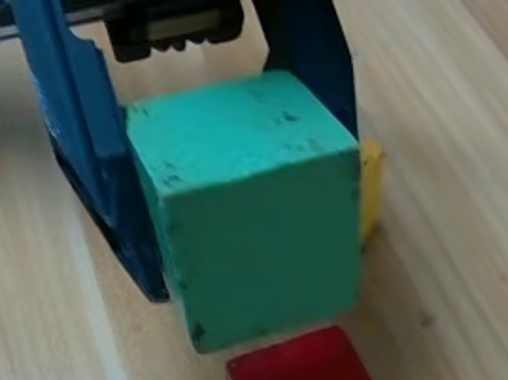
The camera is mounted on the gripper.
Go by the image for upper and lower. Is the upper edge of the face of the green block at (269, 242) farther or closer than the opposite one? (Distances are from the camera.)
closer
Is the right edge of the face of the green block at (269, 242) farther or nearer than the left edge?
farther
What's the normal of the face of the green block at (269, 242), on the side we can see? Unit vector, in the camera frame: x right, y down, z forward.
[0.32, 0.42, -0.85]
